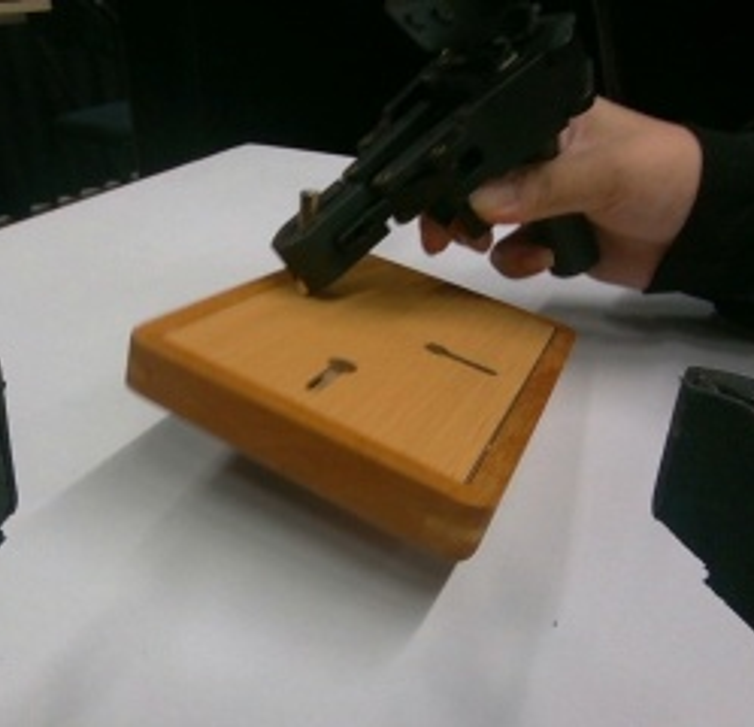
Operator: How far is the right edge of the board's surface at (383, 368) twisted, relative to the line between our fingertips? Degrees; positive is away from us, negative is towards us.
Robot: 10
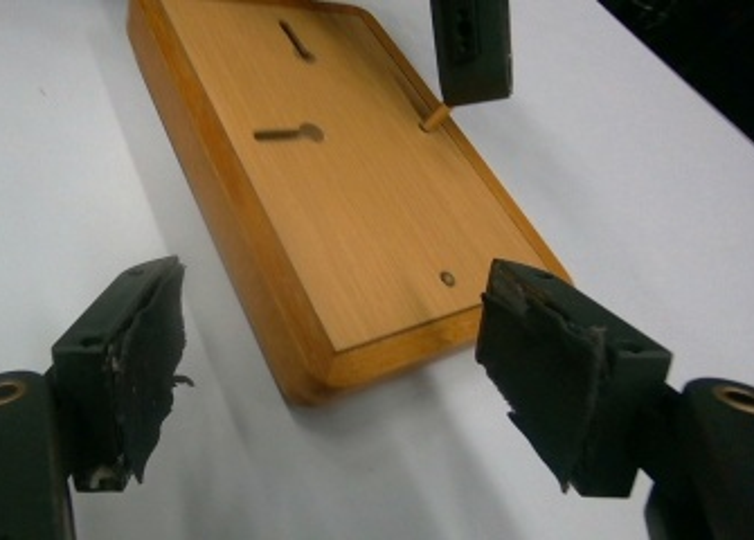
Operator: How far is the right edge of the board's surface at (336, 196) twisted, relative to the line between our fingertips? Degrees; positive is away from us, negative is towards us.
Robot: 17
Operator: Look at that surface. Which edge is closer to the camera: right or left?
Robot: left
